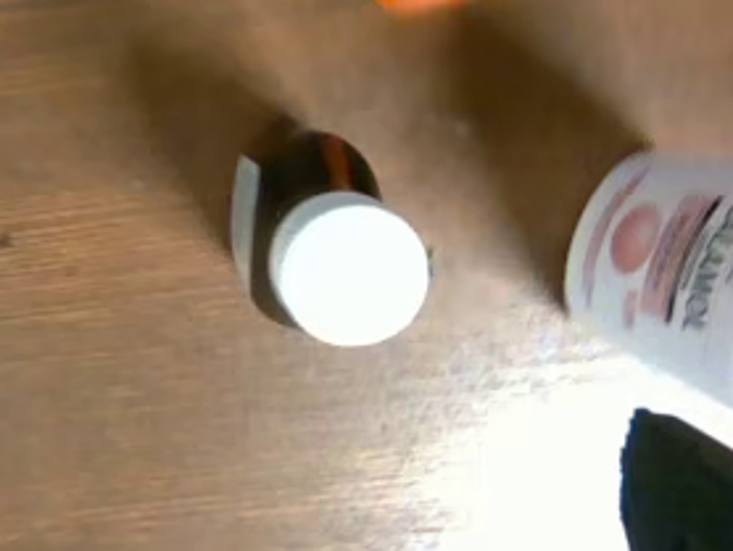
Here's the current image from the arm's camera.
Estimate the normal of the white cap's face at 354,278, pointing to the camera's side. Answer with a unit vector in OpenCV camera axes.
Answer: x=0.22, y=0.22, z=-0.95
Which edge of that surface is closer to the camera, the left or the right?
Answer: Left
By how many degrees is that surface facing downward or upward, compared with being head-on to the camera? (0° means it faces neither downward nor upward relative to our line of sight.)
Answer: Down by 13 degrees
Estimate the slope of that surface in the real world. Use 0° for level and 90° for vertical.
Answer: 1 degree
